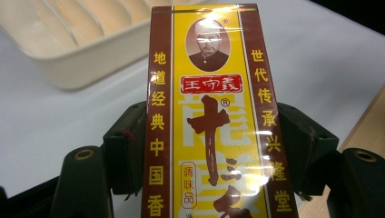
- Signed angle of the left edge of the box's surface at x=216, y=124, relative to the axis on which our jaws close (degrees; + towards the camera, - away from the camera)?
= 0
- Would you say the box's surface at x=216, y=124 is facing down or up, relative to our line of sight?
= Up
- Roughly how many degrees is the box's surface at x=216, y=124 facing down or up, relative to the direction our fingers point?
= Up by 39 degrees
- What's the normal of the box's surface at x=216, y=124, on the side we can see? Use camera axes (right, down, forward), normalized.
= x=0.00, y=-0.37, z=-0.93
